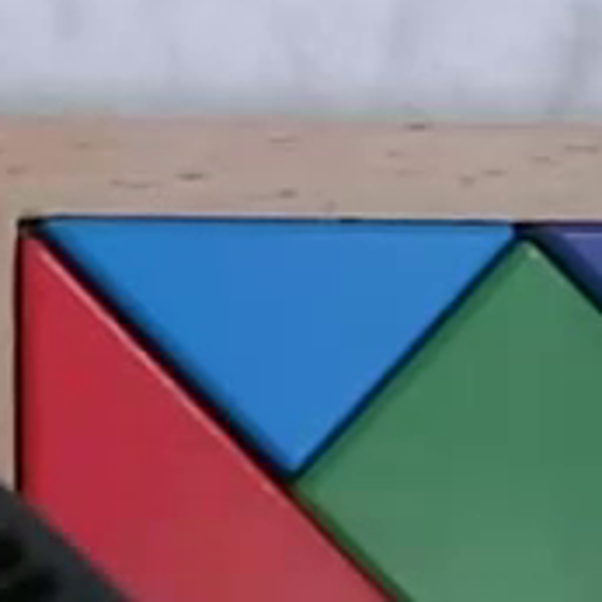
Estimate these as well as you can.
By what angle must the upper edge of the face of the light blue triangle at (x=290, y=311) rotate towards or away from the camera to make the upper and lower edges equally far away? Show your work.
Normal (right, down, forward): [0.37, -0.02, -0.93]
Result: turn it 1° towards the camera
